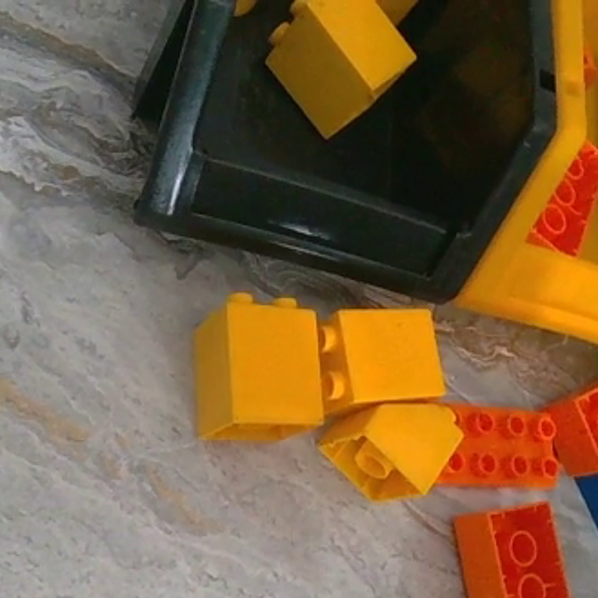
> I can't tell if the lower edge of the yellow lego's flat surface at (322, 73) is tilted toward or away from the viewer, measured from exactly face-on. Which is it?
Away
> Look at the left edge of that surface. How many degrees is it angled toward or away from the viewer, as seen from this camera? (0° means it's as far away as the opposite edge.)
Away by 35°
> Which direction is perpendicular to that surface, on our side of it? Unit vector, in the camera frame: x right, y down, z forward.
x=-0.56, y=0.54, z=-0.63
